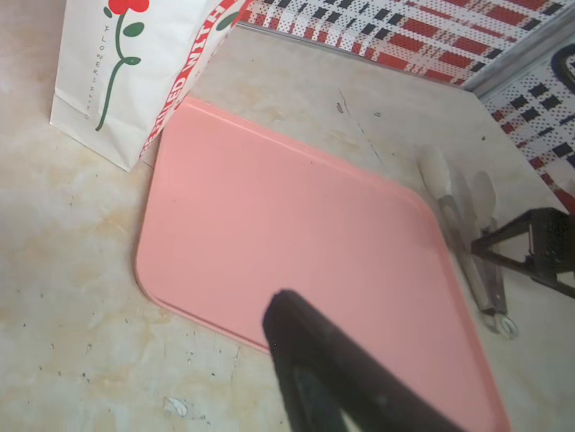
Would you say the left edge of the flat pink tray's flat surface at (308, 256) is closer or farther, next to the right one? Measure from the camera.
Closer
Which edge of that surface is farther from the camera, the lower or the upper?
Upper
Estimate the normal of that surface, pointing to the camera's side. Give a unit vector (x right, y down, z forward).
[0.59, -0.44, -0.68]
